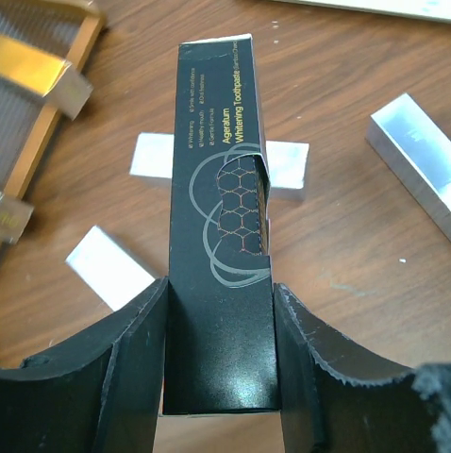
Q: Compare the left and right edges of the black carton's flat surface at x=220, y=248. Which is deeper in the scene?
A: left
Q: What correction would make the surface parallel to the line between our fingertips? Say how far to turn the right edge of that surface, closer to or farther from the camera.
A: turn it farther from the camera by 8 degrees
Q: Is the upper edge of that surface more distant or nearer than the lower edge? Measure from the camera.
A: more distant
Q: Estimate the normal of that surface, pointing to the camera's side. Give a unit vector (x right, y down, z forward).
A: (-0.16, -0.45, -0.88)
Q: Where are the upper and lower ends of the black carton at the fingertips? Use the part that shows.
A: x=218, y=34 and x=219, y=413
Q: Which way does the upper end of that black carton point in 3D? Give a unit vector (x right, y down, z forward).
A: (-0.01, -0.89, 0.46)
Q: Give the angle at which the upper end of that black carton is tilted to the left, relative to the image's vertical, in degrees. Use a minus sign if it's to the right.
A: 0
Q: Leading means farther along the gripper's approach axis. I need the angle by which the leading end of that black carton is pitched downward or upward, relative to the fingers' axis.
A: up by 15 degrees
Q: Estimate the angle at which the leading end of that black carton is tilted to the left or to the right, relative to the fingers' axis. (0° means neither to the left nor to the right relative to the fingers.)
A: left by 2 degrees
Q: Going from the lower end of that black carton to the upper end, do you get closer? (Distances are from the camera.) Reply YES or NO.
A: NO
